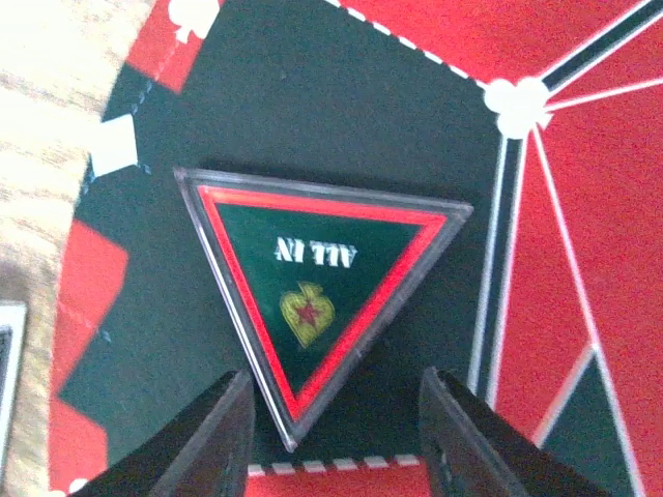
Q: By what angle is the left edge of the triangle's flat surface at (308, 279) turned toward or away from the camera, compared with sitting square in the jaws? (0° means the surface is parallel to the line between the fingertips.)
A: 0°
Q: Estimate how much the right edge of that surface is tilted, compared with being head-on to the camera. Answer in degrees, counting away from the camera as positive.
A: -4
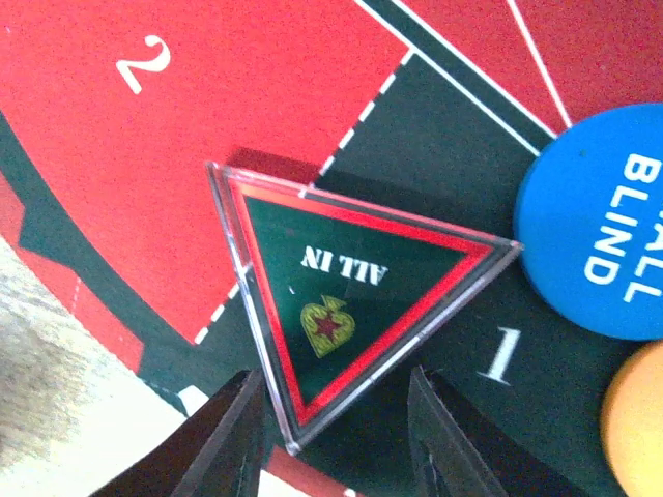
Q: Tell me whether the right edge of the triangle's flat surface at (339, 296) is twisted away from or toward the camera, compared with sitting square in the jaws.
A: toward
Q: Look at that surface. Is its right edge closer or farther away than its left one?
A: closer
